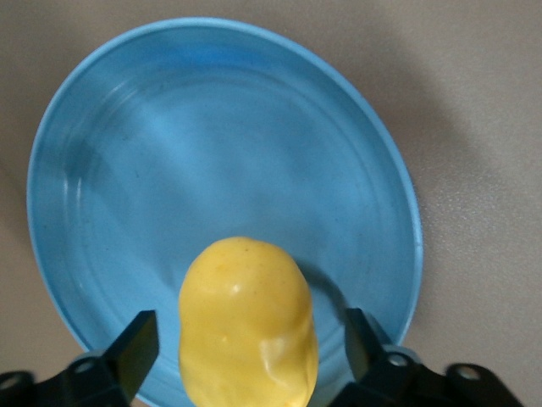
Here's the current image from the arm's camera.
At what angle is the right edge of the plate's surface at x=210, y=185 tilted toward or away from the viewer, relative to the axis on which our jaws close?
14 deg toward
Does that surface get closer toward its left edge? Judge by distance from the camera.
No
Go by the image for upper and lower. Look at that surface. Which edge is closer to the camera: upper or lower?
Upper
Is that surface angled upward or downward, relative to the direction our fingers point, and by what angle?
4 deg down
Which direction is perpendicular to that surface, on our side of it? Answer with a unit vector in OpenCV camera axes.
(-0.24, 0.19, -0.95)
